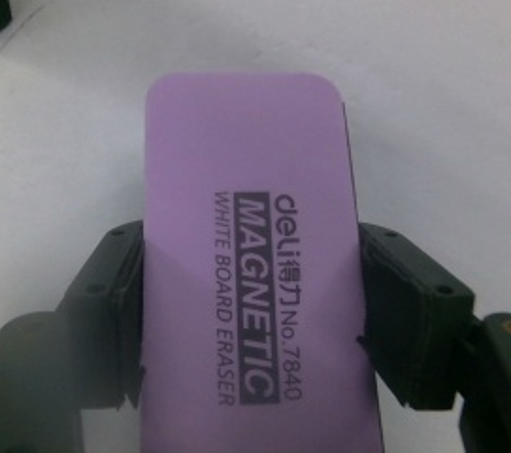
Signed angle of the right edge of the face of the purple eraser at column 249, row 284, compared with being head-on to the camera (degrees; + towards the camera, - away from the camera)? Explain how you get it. Normal (right, down, forward): (0.11, -0.19, -0.98)
Result: -6
